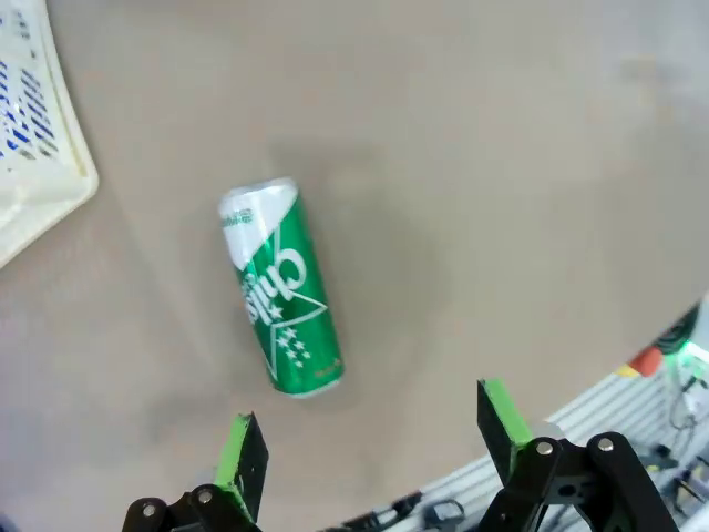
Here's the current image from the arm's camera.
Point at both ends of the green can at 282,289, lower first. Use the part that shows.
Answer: 315,394 and 253,183
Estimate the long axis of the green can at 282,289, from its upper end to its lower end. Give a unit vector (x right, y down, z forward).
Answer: x=0.23, y=0.94, z=0.23
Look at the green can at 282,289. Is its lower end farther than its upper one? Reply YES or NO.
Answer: YES
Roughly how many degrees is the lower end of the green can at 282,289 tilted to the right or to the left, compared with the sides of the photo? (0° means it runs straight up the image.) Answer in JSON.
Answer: {"direction": "right", "degrees": 16}
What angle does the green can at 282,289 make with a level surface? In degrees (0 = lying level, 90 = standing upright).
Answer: 0 deg.
